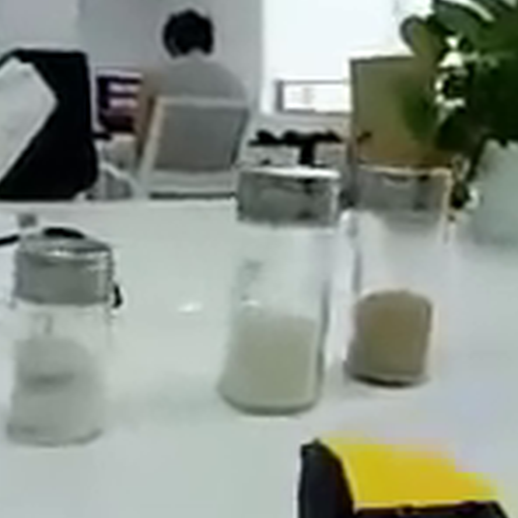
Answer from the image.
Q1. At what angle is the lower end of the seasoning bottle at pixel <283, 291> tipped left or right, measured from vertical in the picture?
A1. left by 6°

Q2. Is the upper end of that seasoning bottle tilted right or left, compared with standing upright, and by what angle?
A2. 0°

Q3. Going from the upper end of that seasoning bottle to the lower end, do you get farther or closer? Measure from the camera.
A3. farther

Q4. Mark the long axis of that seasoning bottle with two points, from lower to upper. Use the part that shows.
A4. <267, 413> and <293, 167>

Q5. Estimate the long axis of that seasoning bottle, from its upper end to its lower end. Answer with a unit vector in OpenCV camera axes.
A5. [-0.07, 0.98, 0.20]

